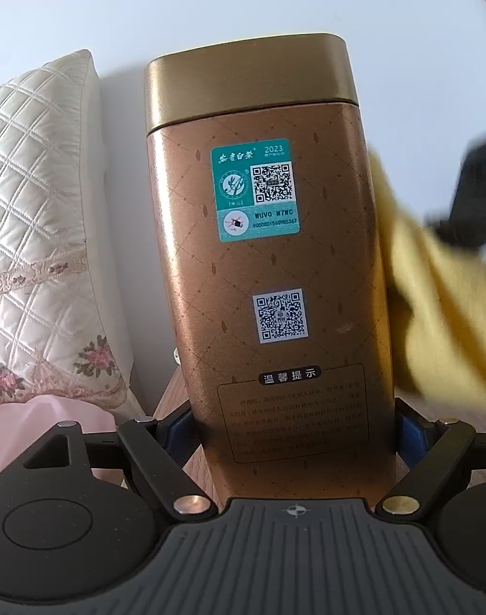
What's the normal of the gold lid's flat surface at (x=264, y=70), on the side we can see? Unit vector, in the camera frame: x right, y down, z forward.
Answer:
(-0.03, 0.15, -0.99)
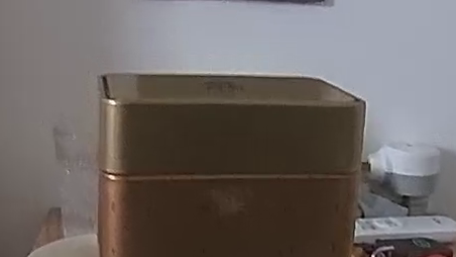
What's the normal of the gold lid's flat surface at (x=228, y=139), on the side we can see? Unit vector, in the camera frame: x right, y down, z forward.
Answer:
(0.21, 0.17, -0.96)
